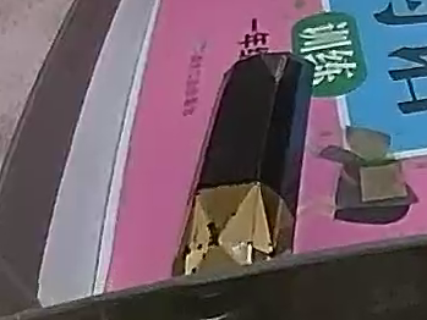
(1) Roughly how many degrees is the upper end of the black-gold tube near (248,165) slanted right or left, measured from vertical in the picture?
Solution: 10 deg right
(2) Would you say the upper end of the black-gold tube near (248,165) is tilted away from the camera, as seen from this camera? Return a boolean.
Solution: true
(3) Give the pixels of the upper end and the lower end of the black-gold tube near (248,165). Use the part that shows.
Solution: (271,49) and (230,284)
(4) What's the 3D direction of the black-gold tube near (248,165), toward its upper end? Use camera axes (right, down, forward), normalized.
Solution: x=0.12, y=-0.60, z=0.79
